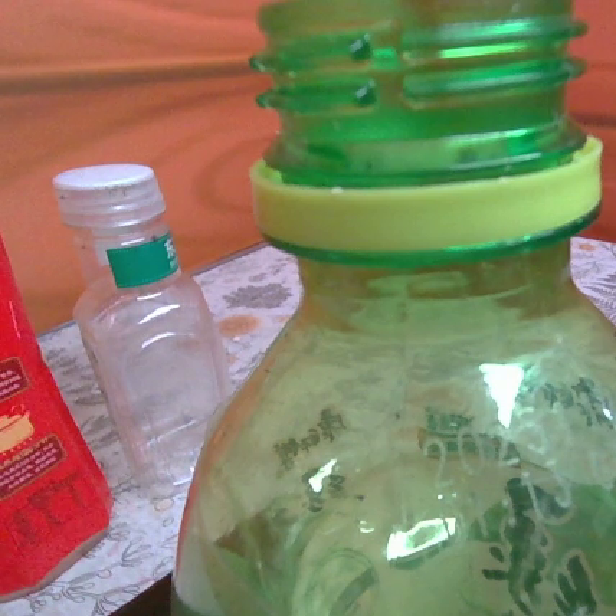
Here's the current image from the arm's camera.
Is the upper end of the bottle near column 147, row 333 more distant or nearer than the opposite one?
Nearer.

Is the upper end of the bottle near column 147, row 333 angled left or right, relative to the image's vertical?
Left.

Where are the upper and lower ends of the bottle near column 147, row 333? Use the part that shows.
column 108, row 164 and column 184, row 491

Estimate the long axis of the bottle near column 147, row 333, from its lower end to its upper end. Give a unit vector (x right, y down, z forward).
(-0.09, -0.94, -0.33)

